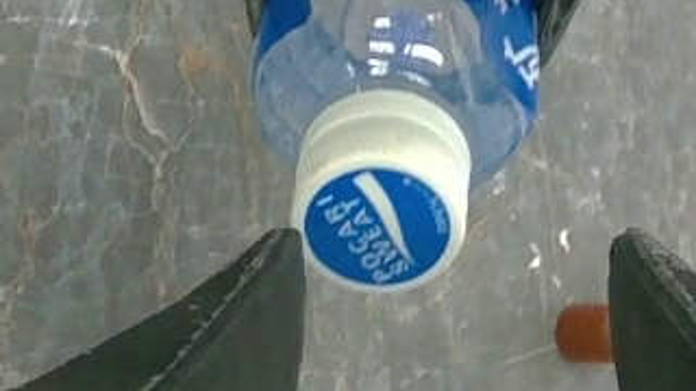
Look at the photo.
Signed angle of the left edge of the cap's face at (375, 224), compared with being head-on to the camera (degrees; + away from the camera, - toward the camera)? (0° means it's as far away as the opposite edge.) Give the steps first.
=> Normal (right, down, forward): x=-0.06, y=0.51, z=-0.86
Result: 2
